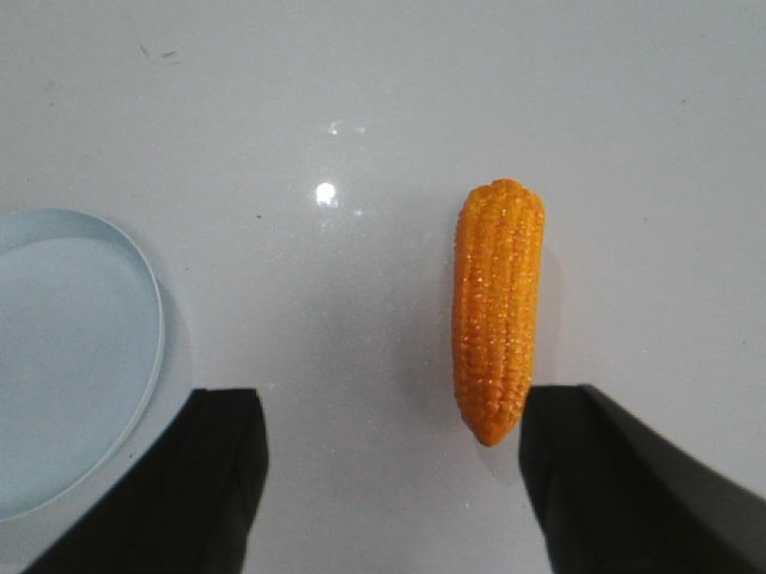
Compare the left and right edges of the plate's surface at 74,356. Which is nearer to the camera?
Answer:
right
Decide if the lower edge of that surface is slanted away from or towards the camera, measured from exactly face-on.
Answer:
towards
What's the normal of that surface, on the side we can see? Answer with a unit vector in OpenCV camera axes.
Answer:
[-0.12, -0.36, -0.93]
